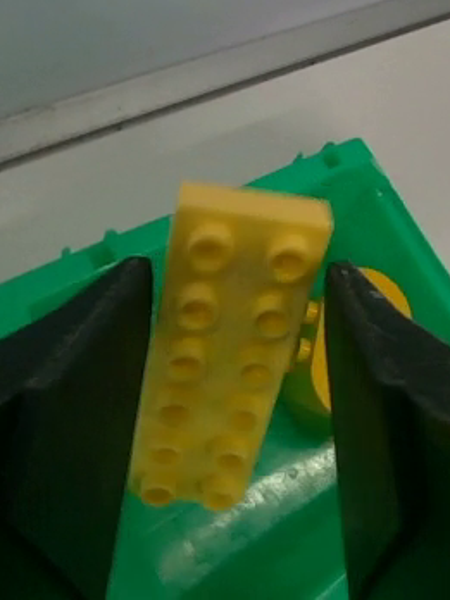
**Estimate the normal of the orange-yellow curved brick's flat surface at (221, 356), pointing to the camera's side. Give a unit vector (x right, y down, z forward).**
x=0.01, y=0.57, z=-0.82

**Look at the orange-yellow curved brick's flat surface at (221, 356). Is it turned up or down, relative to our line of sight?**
Down.

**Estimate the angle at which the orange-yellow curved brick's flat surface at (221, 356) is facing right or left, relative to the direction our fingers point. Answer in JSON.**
{"direction": "right", "degrees": 4}

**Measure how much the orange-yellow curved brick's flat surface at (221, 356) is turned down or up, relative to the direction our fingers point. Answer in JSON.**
{"direction": "up", "degrees": 24}

